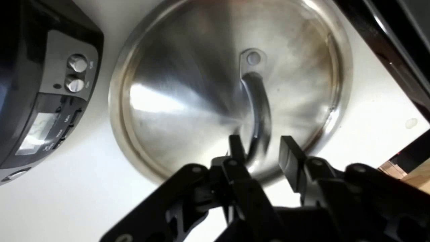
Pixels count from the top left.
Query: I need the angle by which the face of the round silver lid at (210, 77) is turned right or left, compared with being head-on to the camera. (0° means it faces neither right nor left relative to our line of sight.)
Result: Right by 8°
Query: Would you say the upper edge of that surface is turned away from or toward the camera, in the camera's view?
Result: Toward the camera
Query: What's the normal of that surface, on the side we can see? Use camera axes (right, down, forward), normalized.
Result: x=0.15, y=0.44, z=-0.89
